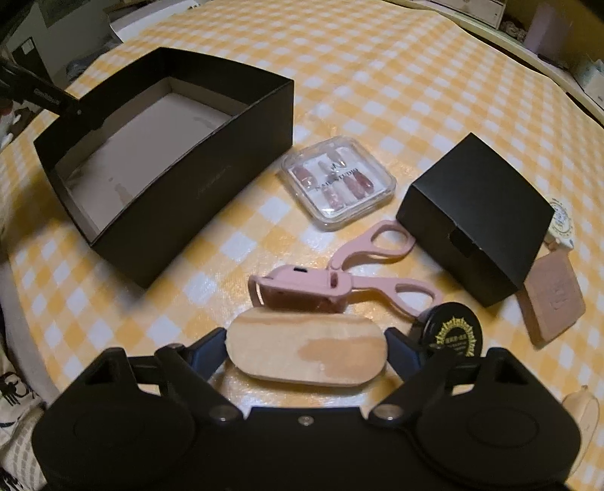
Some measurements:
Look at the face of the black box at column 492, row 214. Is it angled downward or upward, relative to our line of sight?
up

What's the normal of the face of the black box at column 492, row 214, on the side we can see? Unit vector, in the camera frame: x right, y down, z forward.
(-0.03, -0.42, -0.91)

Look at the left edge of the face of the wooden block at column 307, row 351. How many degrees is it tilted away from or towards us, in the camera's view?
towards by 2°

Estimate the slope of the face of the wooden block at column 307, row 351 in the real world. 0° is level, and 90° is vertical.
4°

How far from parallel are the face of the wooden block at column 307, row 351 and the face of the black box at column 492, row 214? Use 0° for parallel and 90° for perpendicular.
4°

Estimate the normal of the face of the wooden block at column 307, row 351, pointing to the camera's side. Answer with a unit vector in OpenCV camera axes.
(0.01, -0.46, -0.89)

